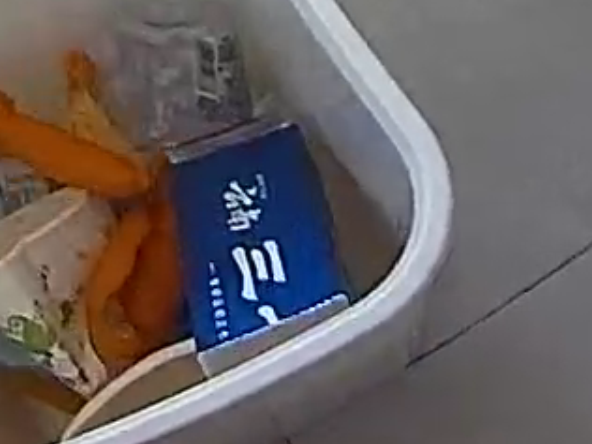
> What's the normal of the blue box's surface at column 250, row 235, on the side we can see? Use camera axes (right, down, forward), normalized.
x=-0.39, y=-0.58, z=-0.72
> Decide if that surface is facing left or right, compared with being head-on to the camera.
left
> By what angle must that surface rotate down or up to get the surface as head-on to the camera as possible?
turn it down by 39°
